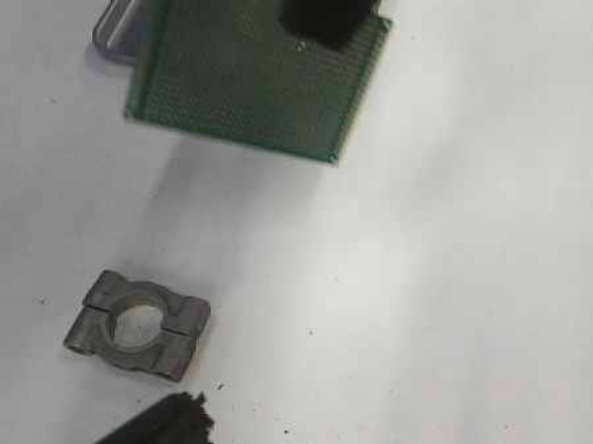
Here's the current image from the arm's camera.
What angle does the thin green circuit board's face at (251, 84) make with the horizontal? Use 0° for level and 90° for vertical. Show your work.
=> Normal (right, down, forward): x=0.35, y=0.41, z=-0.84
Up: x=-0.07, y=-0.56, z=-0.82
Result: 64°.
